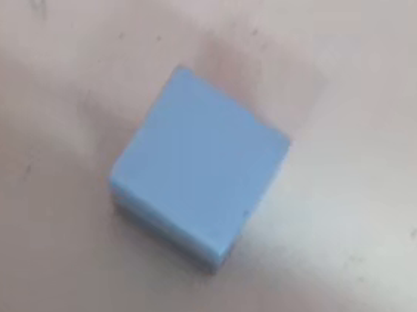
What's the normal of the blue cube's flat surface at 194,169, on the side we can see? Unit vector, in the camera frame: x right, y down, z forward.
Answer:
(0.05, -0.22, -0.97)
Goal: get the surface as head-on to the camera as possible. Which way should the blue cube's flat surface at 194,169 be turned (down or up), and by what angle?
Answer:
turn it down by 12 degrees
